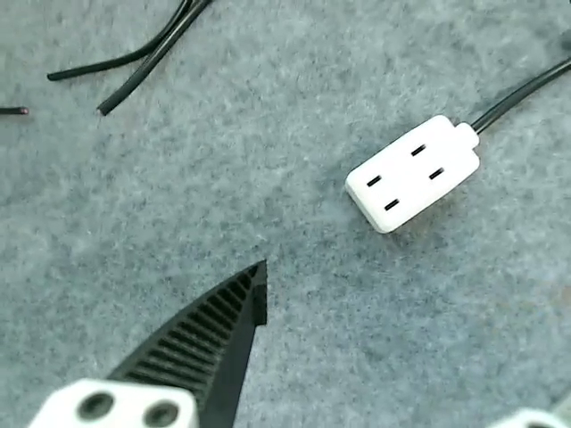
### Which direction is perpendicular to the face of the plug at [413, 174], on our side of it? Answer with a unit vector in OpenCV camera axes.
[-0.15, -0.07, -0.99]

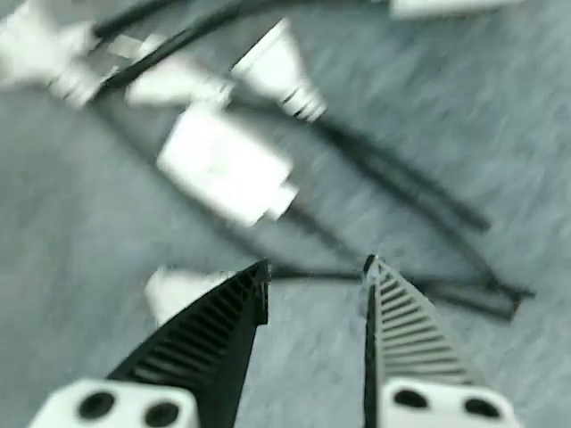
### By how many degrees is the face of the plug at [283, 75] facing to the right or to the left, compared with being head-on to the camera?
left by 6°

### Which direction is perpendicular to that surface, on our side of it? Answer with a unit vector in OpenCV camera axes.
[-0.10, 0.31, -0.95]

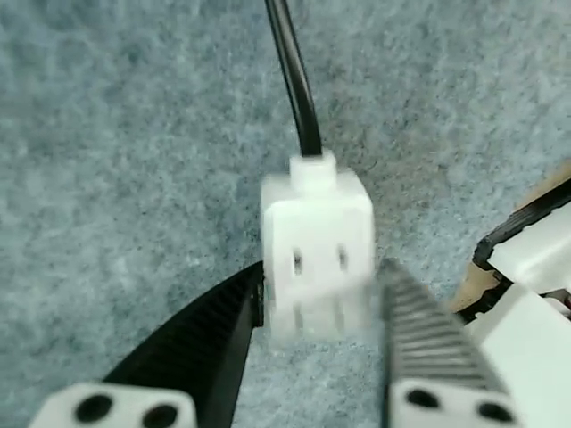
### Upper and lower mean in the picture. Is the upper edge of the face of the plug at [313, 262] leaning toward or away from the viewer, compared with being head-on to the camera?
toward

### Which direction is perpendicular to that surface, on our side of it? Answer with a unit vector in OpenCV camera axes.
[0.06, 0.30, -0.95]

